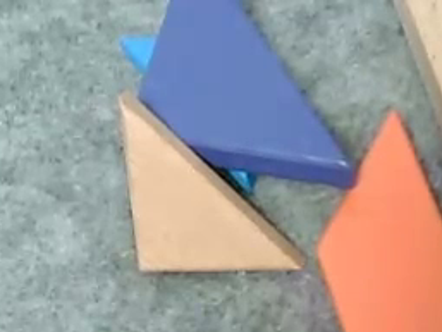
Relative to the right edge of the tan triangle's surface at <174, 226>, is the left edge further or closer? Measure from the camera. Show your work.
Normal (right, down, forward): [-0.15, -0.15, -0.98]
Result: further
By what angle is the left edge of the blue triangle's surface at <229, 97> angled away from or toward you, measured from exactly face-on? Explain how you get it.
Normal (right, down, forward): [-0.06, -0.53, -0.84]
Result: 3° away from me
